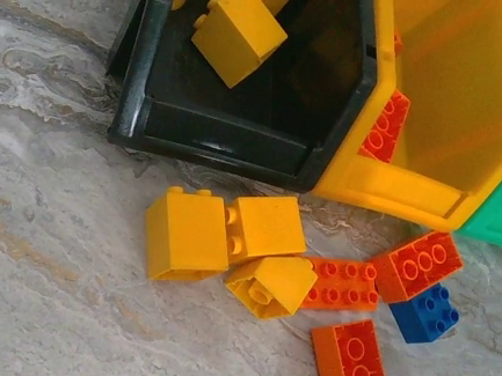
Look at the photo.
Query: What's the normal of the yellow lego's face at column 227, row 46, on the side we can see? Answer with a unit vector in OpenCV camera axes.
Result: [-0.51, 0.53, -0.67]
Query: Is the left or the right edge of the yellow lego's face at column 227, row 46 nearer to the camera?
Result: The right edge
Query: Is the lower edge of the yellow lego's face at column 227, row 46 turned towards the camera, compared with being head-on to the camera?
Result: No
